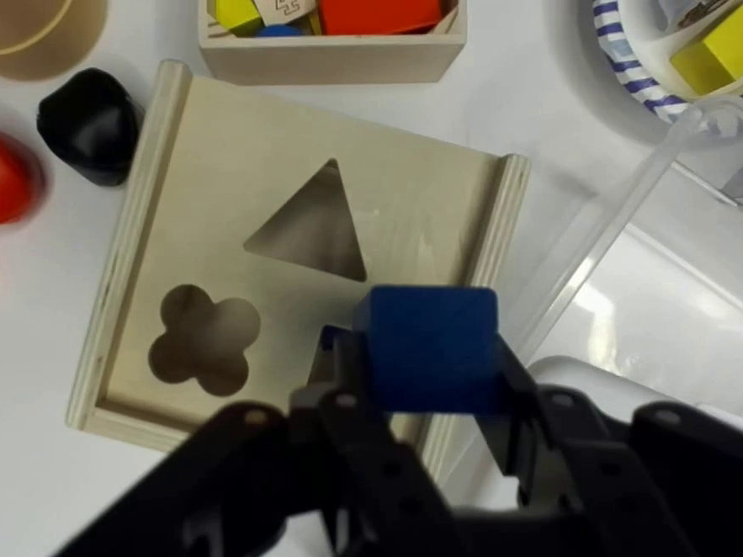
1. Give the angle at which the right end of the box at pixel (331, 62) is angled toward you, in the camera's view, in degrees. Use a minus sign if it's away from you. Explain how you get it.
Ends: right (465, 60); left (199, 64)
Axis, left to right (right, down, forward): [0.99, -0.02, 0.13]
Result: -4
